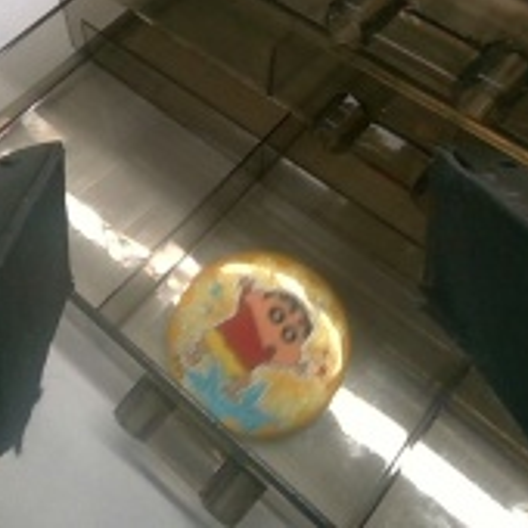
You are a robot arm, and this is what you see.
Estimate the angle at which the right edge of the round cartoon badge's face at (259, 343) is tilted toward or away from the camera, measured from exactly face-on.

Toward by 3 degrees.

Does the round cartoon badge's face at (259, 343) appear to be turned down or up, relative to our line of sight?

Up.

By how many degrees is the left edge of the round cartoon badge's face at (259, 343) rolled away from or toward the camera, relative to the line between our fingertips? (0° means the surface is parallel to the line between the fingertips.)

Away by 9 degrees.

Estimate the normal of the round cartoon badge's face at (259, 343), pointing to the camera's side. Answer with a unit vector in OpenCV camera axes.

[-0.04, -0.28, -0.96]

